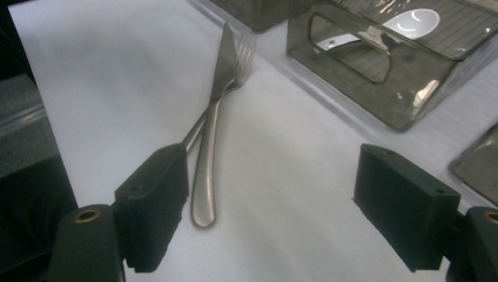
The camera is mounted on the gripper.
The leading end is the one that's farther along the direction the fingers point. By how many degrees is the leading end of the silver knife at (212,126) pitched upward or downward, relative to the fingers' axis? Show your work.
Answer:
Ends: upper (231,24); lower (194,226)
Axis, lower to upper (right, down, forward): (0.08, -0.85, 0.52)
Fingers: (-0.01, -0.31, 0.95)
Result: Upward by 40 deg
